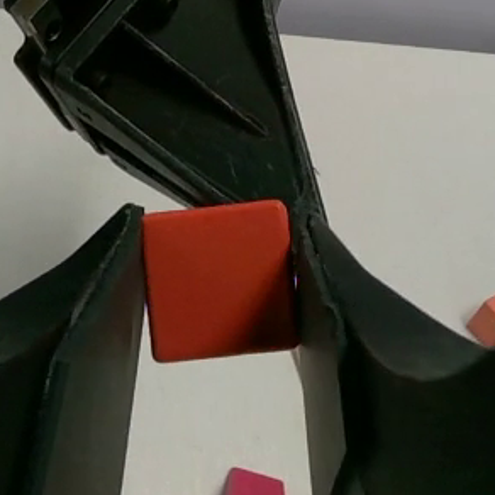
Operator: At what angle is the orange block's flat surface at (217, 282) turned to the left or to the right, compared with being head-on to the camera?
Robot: 3 degrees left
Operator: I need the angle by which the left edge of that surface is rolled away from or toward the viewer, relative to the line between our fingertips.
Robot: 0 degrees
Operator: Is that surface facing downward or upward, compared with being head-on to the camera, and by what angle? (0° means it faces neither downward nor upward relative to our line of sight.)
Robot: 5 degrees down
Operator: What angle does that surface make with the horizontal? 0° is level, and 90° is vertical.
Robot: 42 degrees
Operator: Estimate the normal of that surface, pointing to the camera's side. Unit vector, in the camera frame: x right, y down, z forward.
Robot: x=0.00, y=0.04, z=-1.00
